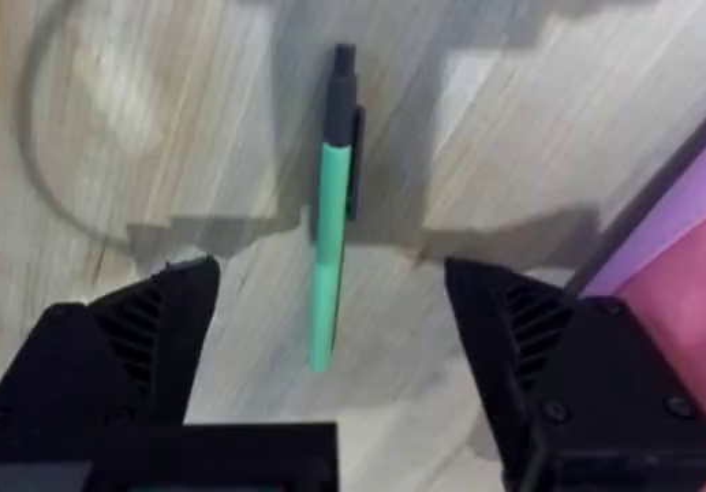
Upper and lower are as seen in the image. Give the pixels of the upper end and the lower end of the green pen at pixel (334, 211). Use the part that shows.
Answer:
(350, 45) and (319, 371)
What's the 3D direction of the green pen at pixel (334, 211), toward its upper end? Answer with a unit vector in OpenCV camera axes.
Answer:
(0.10, -0.84, -0.53)
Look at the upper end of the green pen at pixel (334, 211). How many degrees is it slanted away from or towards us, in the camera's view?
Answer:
towards by 32 deg
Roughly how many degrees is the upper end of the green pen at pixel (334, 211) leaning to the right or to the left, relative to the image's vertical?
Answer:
right by 5 deg
